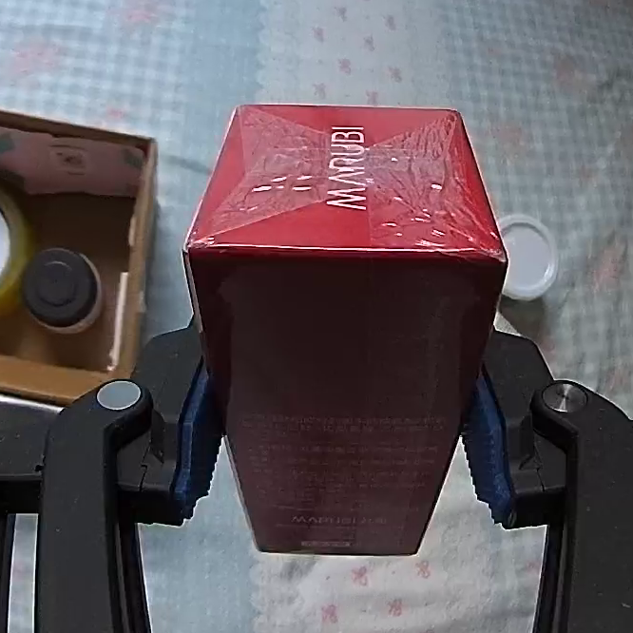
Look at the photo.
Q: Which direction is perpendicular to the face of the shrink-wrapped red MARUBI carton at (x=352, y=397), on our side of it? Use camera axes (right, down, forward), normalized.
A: (-0.04, 0.71, -0.71)
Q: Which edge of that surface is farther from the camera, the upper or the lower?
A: lower
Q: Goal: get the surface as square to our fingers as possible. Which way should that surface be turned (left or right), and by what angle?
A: 0 degrees
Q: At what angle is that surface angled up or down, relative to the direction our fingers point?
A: 12 degrees down
